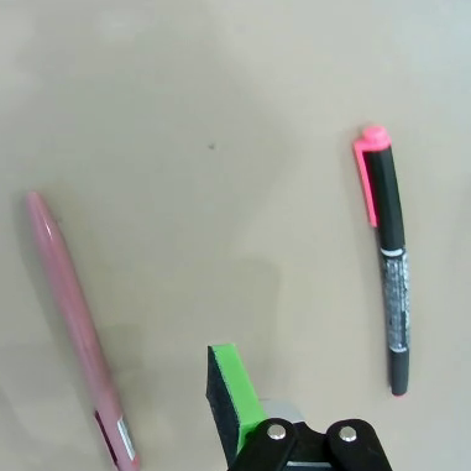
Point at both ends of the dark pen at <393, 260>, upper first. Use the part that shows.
<369, 127> and <400, 395>
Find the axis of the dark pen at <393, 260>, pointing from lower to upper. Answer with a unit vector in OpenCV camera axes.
x=-0.30, y=-0.85, z=-0.44
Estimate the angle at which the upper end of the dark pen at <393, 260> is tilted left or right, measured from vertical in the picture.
7 degrees left
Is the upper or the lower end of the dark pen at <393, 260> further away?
lower
